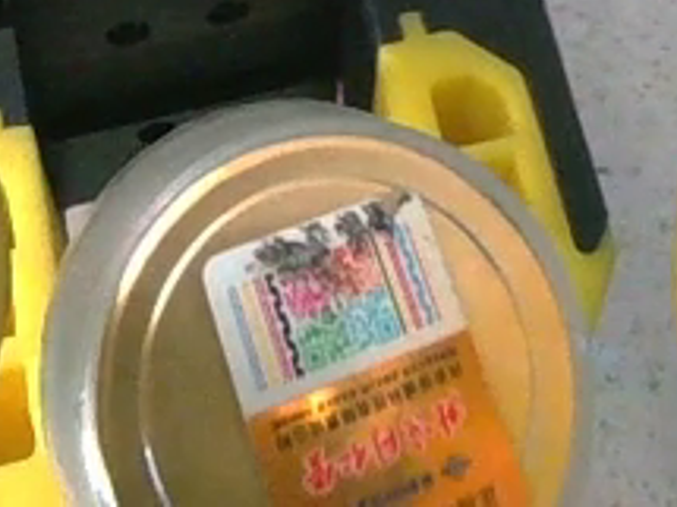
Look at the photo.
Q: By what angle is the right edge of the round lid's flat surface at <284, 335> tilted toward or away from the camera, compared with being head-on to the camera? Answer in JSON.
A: {"direction": "away", "degrees": 2}
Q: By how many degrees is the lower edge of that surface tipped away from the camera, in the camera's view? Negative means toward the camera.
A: 3
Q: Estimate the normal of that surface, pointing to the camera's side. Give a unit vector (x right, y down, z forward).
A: [0.07, -0.01, -1.00]
